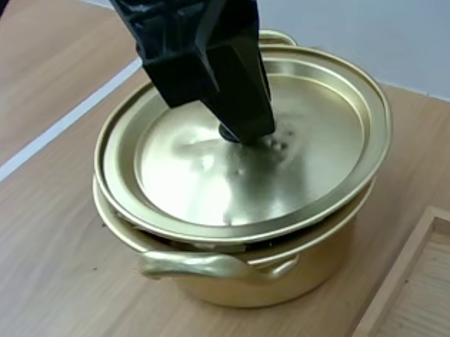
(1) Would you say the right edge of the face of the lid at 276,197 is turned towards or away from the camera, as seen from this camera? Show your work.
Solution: Normal (right, down, forward): x=-0.23, y=-0.73, z=-0.64
Result: towards
